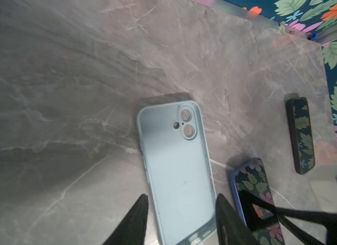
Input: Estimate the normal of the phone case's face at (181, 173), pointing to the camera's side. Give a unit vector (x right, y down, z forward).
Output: [0.37, -0.08, -0.92]
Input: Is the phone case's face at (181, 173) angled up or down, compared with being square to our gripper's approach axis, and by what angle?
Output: Up by 31 degrees
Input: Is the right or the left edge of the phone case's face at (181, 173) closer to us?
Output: Left
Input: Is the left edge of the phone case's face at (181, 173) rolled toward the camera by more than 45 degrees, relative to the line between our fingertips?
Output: No
